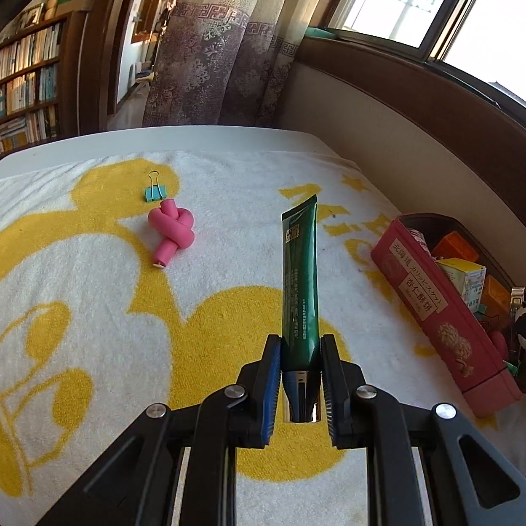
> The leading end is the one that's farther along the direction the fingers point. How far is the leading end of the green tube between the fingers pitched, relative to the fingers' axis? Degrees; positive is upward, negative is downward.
48
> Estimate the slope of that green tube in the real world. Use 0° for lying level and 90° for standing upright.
15°.
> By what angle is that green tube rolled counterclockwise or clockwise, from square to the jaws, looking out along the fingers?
2° counterclockwise.
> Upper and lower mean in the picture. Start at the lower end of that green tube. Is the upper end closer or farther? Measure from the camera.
Farther.
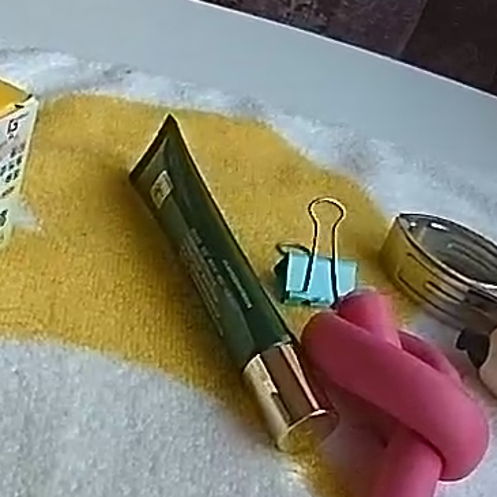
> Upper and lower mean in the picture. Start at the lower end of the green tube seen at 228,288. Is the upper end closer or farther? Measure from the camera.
Farther.
